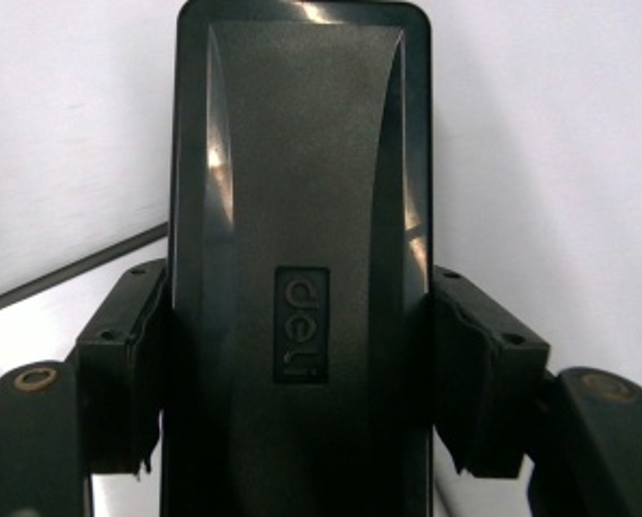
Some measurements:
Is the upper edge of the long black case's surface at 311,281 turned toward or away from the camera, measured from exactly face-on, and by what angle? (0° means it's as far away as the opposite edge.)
1 degree away.

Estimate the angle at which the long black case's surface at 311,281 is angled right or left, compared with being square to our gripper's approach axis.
0 degrees.

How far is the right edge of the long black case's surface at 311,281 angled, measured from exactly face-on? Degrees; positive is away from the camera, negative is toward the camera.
9

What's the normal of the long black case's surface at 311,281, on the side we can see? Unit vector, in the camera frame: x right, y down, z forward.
[0.18, -0.06, -0.98]

